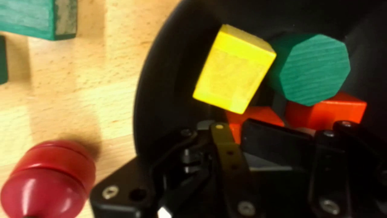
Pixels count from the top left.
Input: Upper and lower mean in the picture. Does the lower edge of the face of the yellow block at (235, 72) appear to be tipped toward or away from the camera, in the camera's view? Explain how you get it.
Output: Normal (right, down, forward): (0.01, 0.43, -0.90)
Result: Away.
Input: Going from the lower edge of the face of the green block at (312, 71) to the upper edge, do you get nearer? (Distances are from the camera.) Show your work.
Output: Normal (right, down, forward): (0.02, 0.43, -0.90)
Result: Yes.
